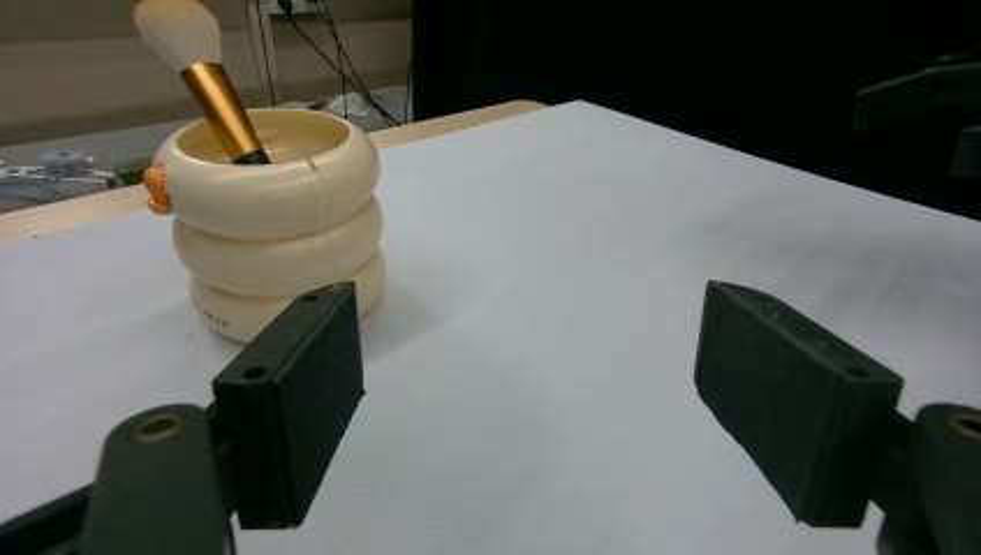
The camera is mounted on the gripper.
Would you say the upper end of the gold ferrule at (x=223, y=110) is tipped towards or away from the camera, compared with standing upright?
Away.

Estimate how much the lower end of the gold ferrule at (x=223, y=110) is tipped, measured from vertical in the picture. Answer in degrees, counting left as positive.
-28

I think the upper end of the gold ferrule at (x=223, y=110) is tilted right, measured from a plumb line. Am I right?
No.

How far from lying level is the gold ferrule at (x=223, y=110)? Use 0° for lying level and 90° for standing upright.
56 degrees.

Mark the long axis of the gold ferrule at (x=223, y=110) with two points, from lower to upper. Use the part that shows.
(x=247, y=154) and (x=197, y=63)

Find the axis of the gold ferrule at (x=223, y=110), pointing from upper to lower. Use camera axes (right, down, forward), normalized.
x=0.40, y=0.89, z=0.24

